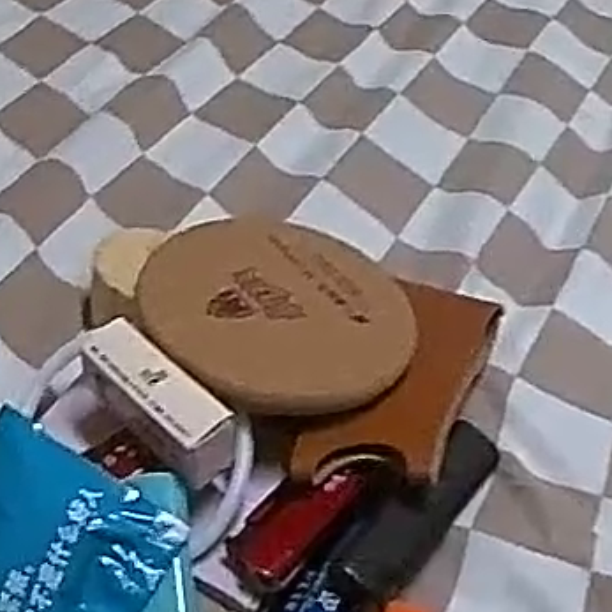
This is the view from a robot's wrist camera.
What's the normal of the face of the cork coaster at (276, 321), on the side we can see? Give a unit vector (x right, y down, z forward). x=0.14, y=-0.79, z=-0.59
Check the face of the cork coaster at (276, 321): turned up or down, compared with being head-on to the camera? up
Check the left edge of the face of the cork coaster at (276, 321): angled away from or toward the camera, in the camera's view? toward the camera
